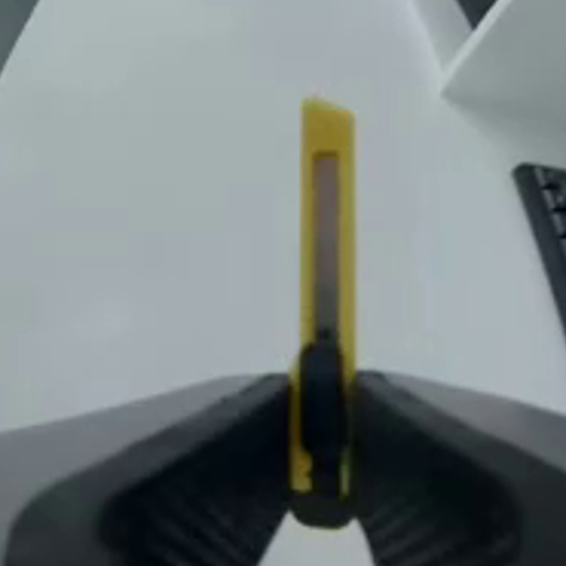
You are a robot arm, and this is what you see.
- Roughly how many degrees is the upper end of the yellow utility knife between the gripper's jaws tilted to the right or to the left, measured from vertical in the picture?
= 2 degrees right.
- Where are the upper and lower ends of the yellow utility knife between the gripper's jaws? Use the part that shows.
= [331, 102] and [319, 525]
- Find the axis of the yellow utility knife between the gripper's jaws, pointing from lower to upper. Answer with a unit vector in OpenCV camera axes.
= x=0.04, y=-1.00, z=0.03
